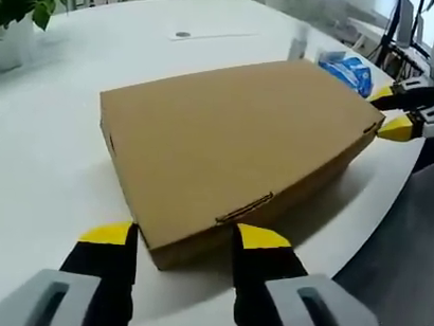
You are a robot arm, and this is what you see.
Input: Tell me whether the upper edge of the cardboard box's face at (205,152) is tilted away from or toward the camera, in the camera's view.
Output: Away.
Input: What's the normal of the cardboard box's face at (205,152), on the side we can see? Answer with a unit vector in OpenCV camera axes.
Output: [0.12, -0.61, -0.79]
